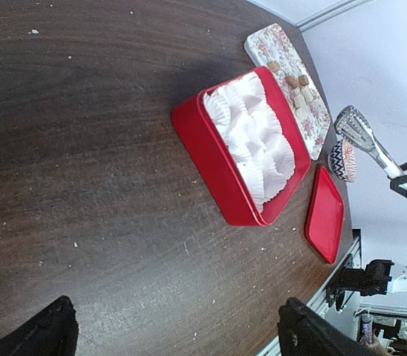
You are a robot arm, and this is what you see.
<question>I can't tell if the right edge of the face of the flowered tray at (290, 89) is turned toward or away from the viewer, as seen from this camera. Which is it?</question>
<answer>Away from the viewer</answer>
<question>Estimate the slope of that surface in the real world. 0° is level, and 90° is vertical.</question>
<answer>1°</answer>
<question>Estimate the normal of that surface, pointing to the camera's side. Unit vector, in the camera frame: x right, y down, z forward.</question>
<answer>x=0.63, y=-0.12, z=-0.76</answer>
